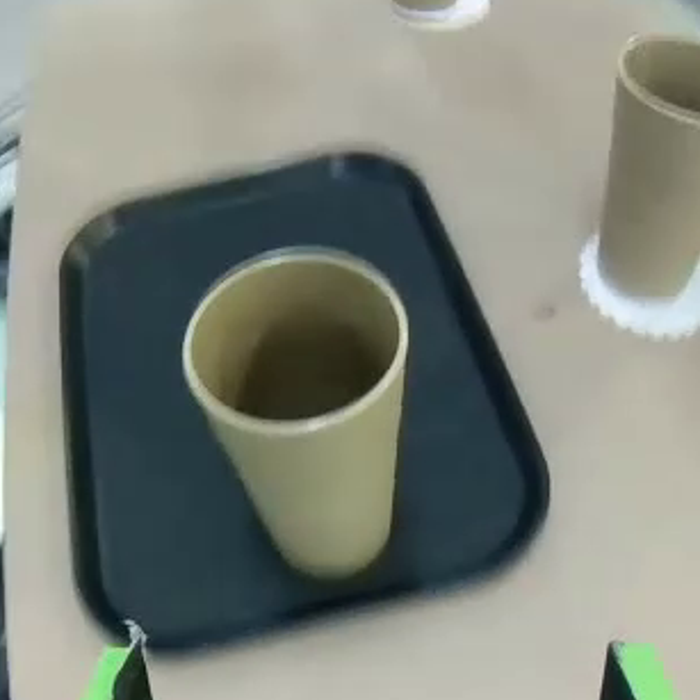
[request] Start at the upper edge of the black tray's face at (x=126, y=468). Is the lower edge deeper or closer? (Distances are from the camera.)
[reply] closer
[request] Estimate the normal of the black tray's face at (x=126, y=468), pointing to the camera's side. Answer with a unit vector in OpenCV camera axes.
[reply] (-0.07, -0.60, -0.80)
